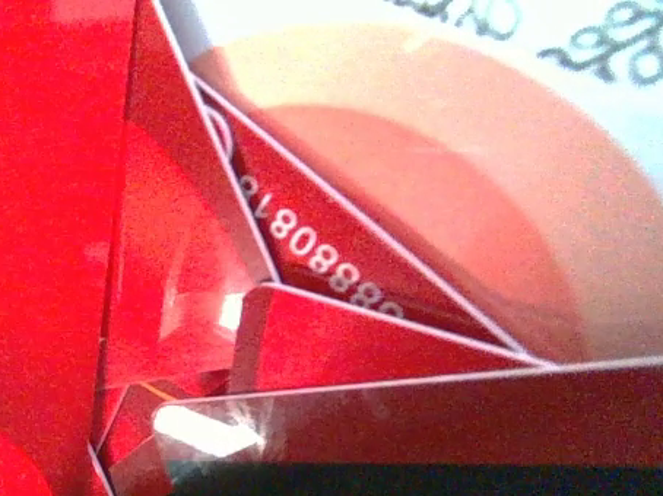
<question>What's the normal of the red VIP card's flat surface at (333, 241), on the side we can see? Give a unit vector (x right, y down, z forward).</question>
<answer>[-0.42, 0.27, -0.86]</answer>
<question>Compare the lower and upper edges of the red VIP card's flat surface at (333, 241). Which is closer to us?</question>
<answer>the upper edge</answer>
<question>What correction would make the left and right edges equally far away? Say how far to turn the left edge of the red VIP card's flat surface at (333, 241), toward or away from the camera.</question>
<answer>turn it 26 degrees toward the camera</answer>
